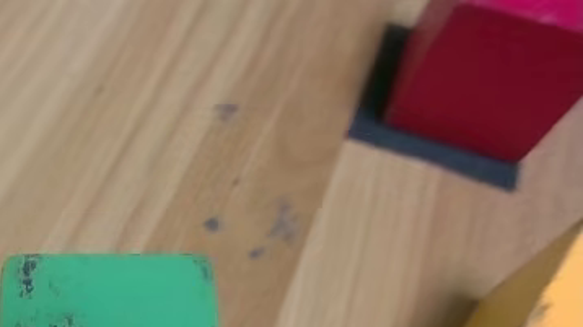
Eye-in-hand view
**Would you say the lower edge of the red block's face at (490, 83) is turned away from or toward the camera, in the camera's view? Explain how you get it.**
Normal (right, down, forward): [-0.23, 0.64, -0.73]
Result: Away.

